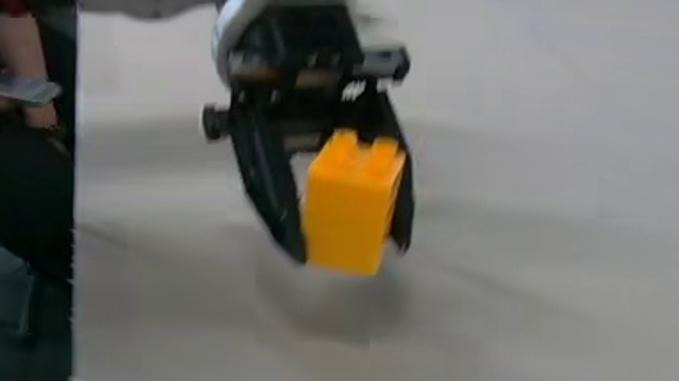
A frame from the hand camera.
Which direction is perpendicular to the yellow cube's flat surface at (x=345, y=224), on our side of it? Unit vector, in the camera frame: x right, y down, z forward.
[-0.17, 0.48, -0.86]

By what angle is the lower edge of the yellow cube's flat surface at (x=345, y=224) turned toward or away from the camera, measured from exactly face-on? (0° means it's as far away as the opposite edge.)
31° away

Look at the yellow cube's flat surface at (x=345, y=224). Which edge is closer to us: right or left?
right

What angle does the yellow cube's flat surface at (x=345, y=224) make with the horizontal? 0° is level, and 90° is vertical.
90°

